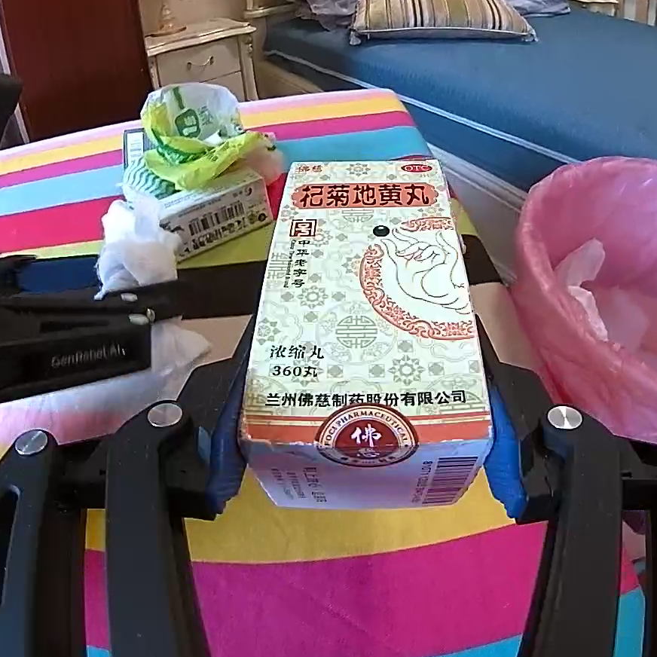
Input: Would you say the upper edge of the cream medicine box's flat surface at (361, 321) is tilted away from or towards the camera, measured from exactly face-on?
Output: Away from the camera.
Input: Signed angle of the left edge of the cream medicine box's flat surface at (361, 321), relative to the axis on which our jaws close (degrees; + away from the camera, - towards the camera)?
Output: 5
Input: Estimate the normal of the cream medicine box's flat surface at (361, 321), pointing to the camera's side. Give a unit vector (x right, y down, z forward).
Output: [-0.13, -0.57, -0.81]
